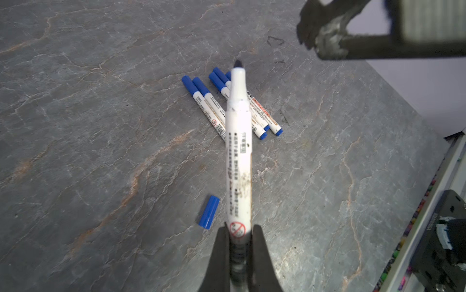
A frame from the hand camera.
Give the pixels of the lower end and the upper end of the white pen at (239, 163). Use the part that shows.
(240, 282) and (239, 60)
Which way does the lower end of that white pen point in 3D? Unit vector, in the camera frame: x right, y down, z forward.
x=0.00, y=1.00, z=0.00
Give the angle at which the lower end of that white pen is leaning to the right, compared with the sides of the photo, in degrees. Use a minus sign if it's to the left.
0
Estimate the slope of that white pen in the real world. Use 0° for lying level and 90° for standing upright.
24°
